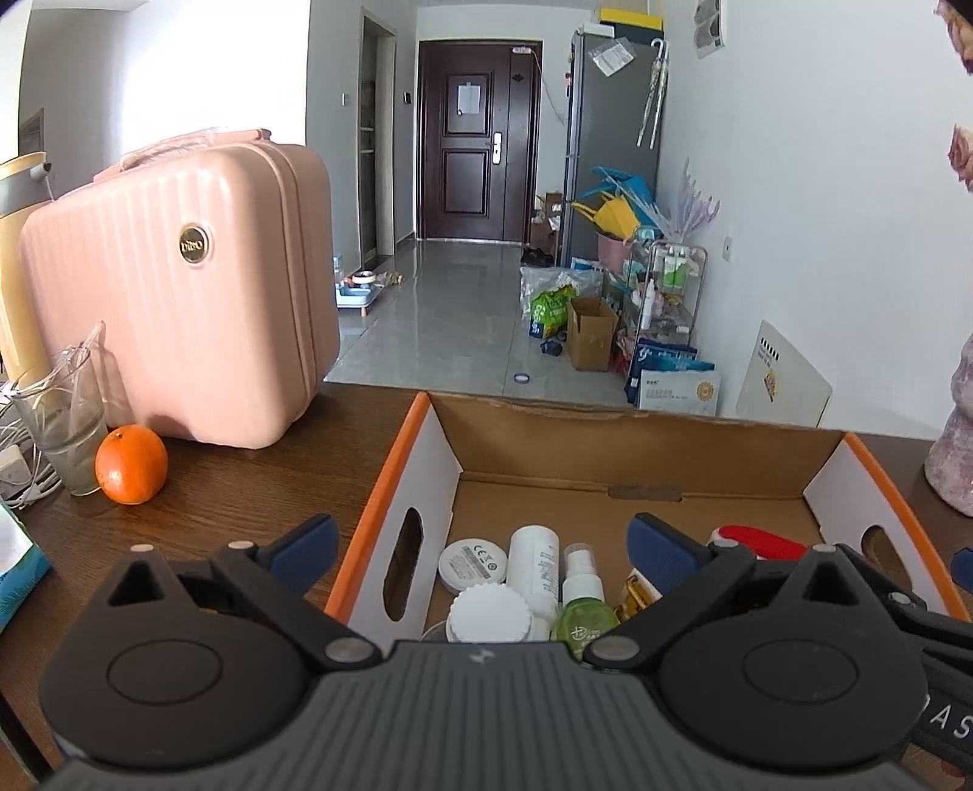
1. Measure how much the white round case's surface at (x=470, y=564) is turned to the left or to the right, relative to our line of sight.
1 degree to the left.
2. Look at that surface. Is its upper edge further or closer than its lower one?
Further.
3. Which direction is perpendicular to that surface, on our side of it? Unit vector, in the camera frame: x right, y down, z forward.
x=0.00, y=-0.85, z=-0.53
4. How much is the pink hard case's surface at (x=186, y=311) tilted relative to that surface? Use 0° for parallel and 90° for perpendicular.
90 degrees.
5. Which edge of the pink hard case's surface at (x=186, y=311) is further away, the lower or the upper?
The lower edge.
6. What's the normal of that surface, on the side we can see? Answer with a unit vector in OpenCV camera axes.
x=-0.04, y=0.53, z=-0.85
